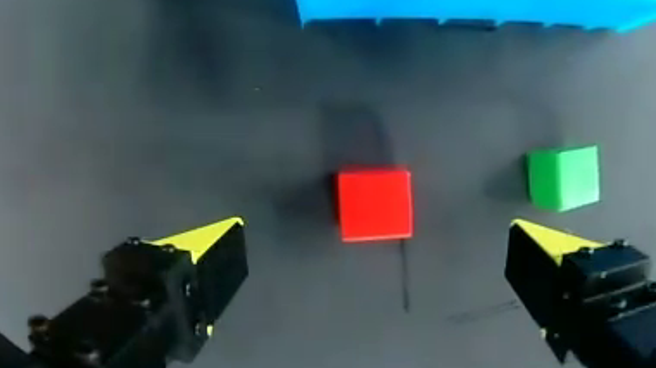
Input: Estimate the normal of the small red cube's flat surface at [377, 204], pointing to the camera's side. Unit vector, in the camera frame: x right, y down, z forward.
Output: x=0.00, y=0.07, z=-1.00
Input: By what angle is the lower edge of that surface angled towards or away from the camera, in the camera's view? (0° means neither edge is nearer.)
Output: Away by 7°.
